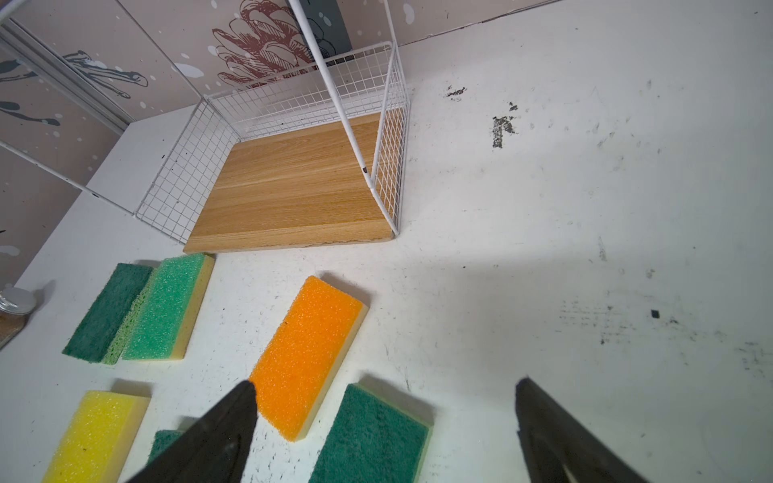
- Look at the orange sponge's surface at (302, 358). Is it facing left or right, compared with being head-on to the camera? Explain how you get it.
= Normal (right, down, forward): [-0.27, -0.45, -0.85]
Result: left
